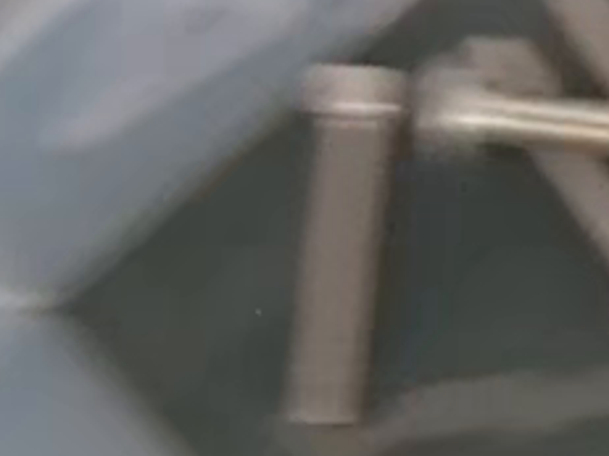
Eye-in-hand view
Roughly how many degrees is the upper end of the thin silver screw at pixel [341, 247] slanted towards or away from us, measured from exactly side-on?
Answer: away from us by 4 deg
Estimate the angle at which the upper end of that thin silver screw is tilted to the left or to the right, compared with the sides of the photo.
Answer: to the right by 6 deg
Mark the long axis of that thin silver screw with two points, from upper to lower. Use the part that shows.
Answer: [361, 64] and [321, 428]
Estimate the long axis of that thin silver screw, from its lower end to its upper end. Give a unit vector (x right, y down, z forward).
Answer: (0.13, -0.99, 0.08)
